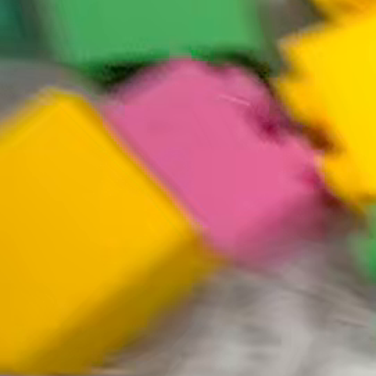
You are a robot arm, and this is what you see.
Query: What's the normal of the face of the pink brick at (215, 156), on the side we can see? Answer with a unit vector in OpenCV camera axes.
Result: x=-0.27, y=-0.16, z=-0.95
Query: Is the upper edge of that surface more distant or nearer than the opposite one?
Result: More distant.
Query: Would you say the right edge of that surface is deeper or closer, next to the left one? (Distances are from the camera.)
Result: Closer.
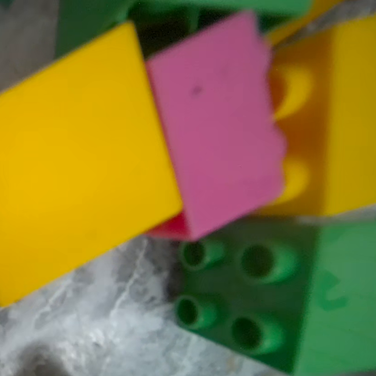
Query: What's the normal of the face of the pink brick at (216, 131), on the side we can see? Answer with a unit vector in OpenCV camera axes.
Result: x=0.67, y=0.03, z=-0.75
